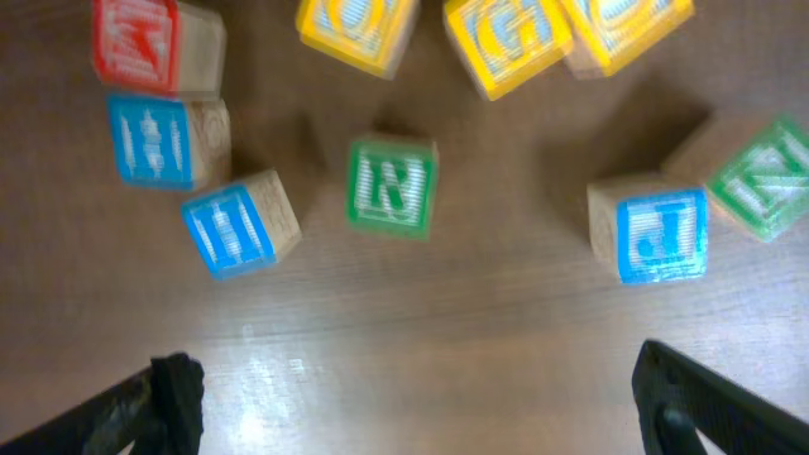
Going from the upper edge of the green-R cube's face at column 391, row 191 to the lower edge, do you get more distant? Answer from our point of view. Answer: Yes
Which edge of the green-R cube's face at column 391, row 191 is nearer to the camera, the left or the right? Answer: The right edge
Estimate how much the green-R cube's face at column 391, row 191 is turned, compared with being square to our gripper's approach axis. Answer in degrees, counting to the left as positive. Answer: 6
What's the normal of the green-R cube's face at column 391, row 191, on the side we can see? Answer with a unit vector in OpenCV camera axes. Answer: [-0.11, 0.30, -0.95]
